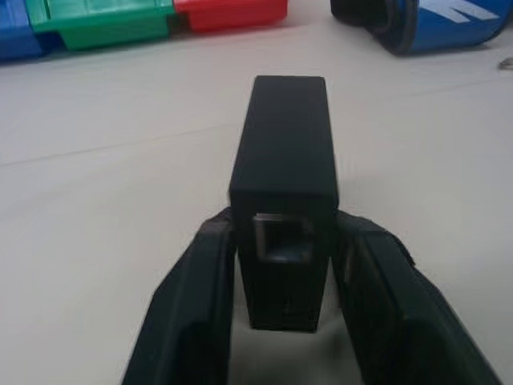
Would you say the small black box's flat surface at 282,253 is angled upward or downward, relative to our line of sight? down
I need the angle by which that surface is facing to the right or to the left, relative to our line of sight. 6° left
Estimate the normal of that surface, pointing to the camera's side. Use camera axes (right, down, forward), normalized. x=-0.14, y=0.54, z=-0.83
